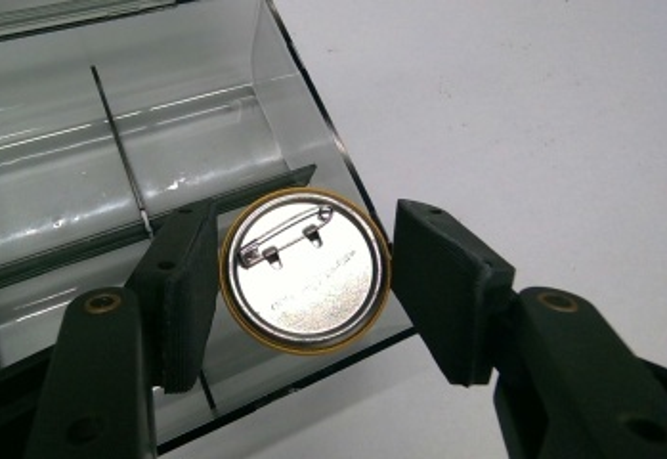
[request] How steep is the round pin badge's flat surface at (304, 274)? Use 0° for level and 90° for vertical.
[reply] 8 degrees
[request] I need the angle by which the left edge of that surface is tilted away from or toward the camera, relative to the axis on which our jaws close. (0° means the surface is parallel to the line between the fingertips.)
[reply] 4 degrees toward
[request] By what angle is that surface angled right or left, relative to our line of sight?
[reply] 7 degrees right
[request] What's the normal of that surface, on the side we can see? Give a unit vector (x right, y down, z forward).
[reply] x=0.19, y=-0.23, z=-0.95
